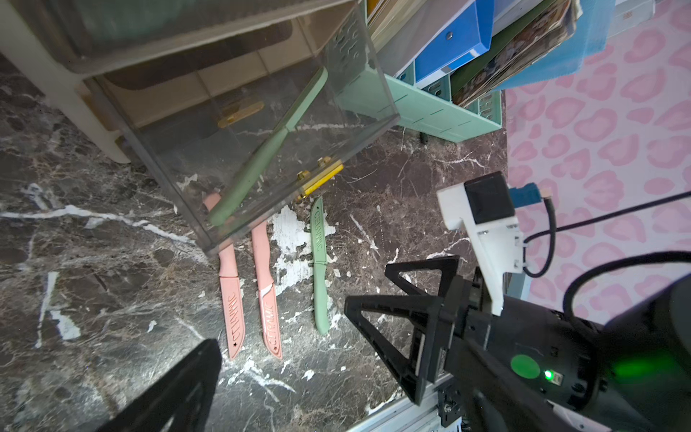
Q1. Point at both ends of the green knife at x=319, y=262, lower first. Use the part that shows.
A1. x=321, y=334 and x=316, y=196

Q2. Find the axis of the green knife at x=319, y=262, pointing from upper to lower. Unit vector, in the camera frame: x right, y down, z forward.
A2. (0.04, 1.00, -0.02)

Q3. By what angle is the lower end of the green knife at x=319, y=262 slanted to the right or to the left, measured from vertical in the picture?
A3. To the right by 2°

